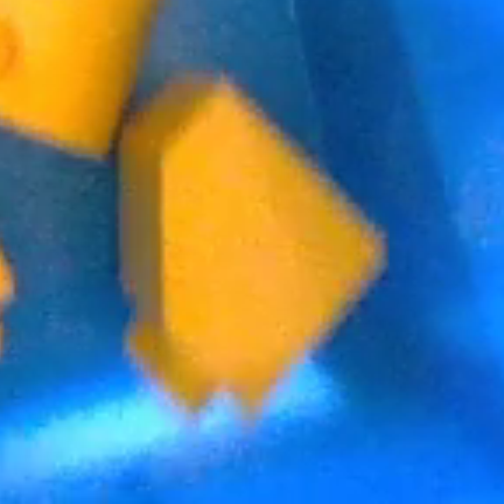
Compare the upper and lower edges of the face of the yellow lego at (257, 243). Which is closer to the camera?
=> Upper
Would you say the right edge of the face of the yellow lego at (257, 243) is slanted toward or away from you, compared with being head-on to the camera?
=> Away
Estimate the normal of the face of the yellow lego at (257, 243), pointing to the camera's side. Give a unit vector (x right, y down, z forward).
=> x=0.24, y=0.15, z=-0.96
